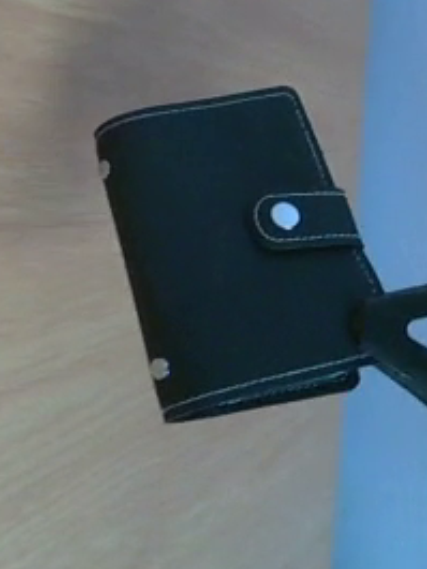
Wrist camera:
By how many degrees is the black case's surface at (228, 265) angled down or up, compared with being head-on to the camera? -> 18° up.
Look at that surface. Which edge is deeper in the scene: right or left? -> Right.
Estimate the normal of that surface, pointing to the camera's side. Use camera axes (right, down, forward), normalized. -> (0.24, -0.29, -0.93)
